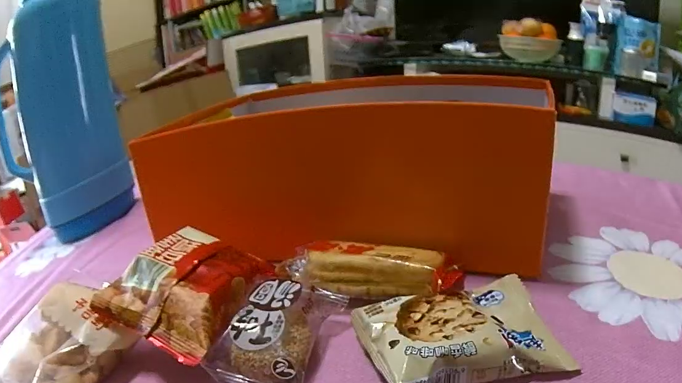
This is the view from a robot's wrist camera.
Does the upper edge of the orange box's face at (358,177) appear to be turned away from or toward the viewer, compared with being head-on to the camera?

Toward the viewer.

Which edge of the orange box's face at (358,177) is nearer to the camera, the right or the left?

The right edge.

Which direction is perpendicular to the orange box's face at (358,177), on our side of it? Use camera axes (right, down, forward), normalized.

x=-0.37, y=0.36, z=-0.86

